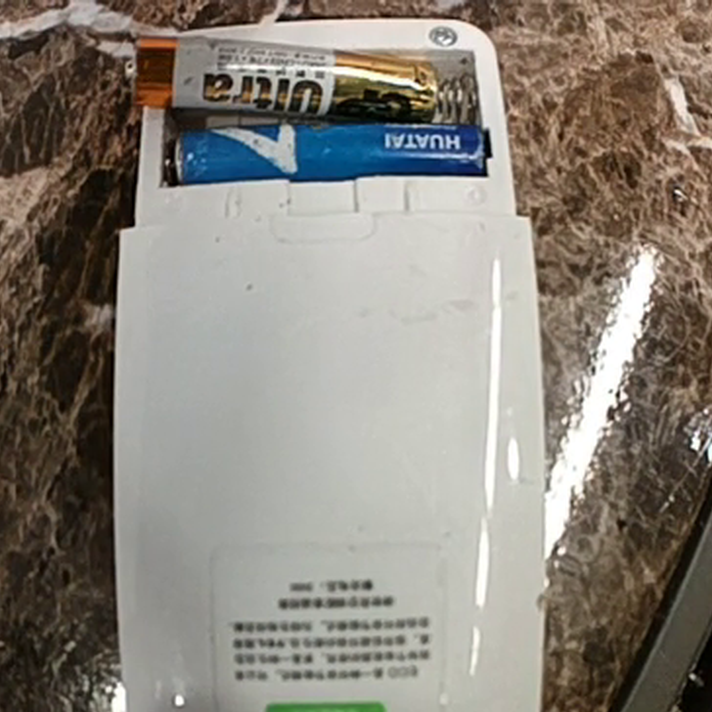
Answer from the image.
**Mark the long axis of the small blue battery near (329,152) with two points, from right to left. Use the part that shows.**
(486,152) and (173,163)

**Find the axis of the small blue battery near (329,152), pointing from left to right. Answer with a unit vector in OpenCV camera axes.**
(1.00, -0.03, 0.00)

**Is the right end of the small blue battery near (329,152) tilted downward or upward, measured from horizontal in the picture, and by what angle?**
up by 2 degrees

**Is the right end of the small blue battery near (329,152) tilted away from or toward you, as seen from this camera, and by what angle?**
toward by 2 degrees

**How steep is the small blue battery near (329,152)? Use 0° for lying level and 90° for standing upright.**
0 degrees

